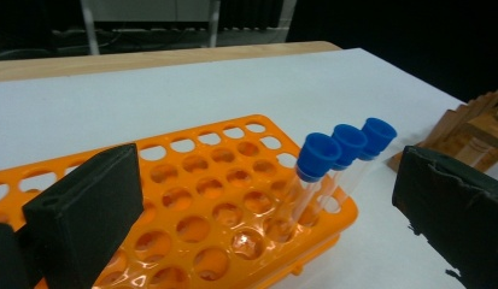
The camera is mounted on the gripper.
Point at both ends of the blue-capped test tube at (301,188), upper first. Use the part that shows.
(328,136) and (274,240)

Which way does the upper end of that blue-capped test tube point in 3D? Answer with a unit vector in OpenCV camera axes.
(0.17, -0.71, -0.68)

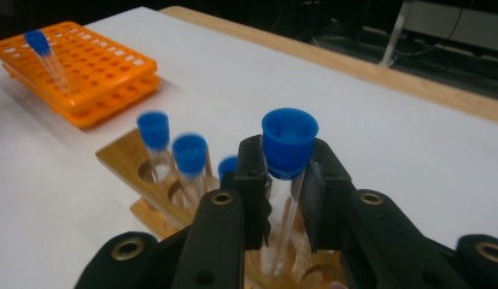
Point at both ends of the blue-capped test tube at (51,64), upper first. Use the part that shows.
(31,30) and (69,94)

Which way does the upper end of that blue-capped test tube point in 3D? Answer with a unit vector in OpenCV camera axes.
(0.12, -0.58, -0.81)

